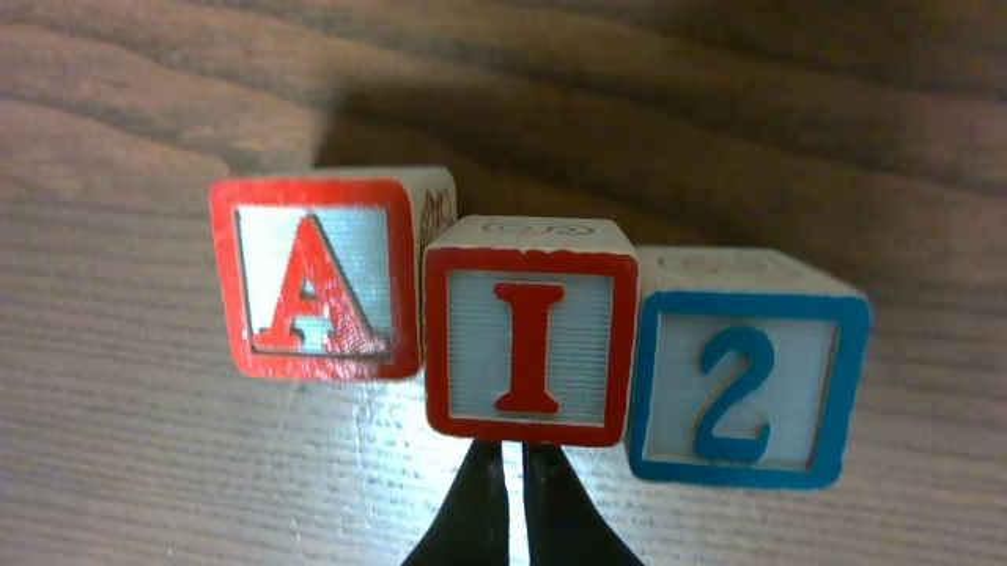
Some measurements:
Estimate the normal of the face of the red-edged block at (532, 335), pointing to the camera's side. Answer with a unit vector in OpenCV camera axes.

x=-0.11, y=0.26, z=-0.96

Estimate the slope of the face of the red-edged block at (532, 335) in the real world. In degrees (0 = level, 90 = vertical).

1°

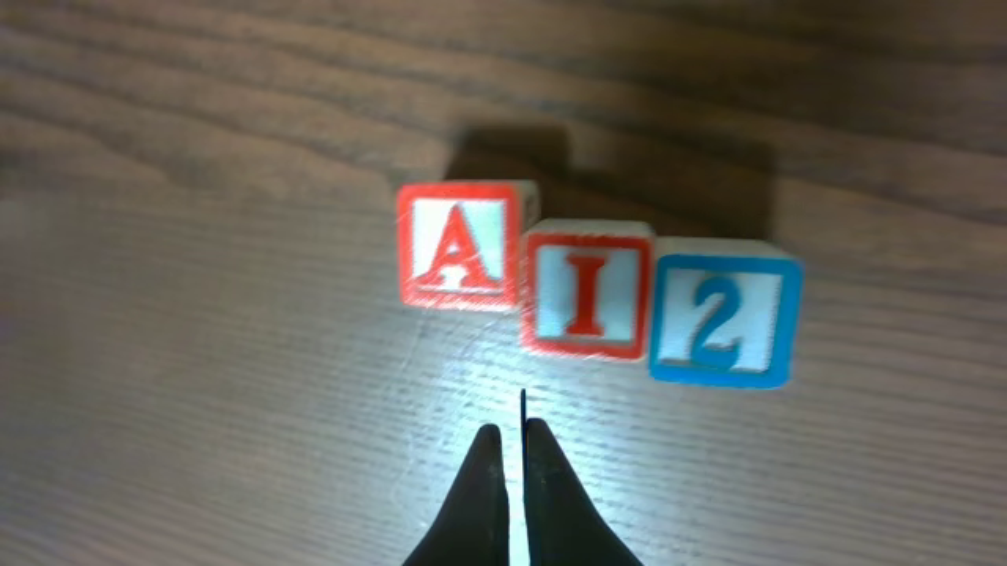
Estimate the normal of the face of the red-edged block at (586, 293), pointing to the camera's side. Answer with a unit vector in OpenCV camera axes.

x=-0.20, y=0.19, z=-0.96

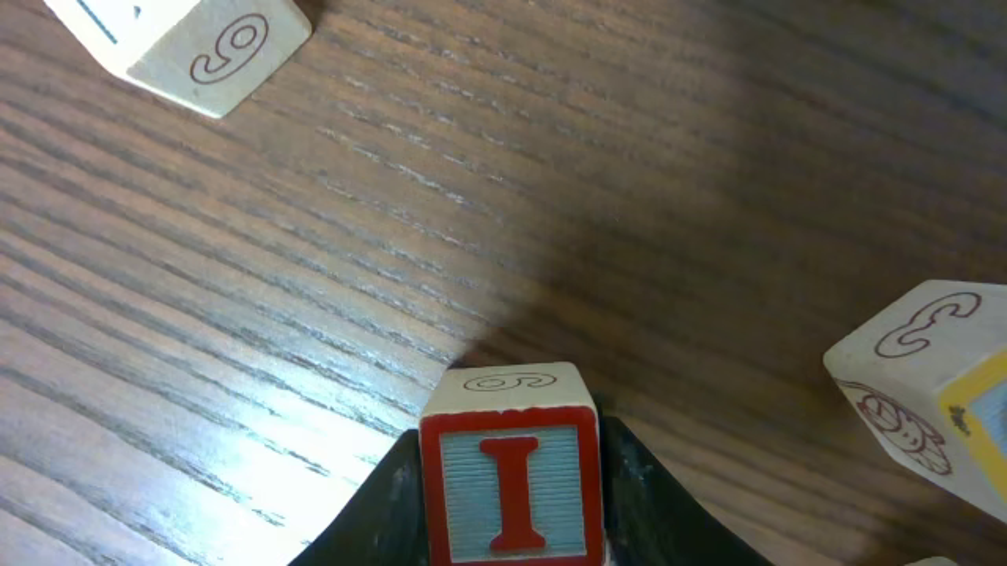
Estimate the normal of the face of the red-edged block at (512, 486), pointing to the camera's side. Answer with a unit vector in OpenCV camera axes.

x=0.03, y=0.00, z=-1.00

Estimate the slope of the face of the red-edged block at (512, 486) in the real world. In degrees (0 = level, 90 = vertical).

5°

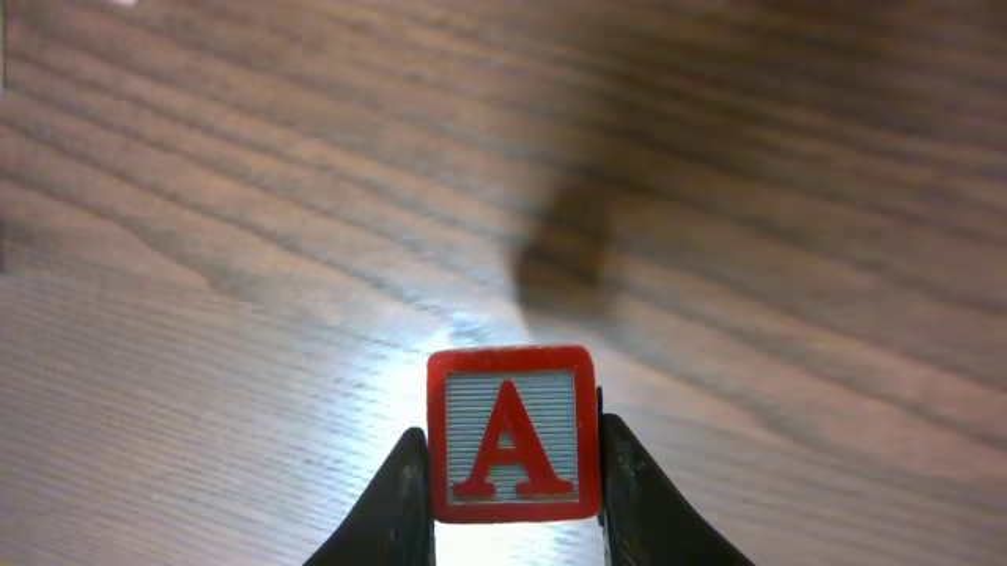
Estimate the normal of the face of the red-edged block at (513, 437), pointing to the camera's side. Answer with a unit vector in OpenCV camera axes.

x=-0.01, y=-0.13, z=-0.99

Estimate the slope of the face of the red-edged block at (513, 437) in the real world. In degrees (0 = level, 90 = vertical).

20°

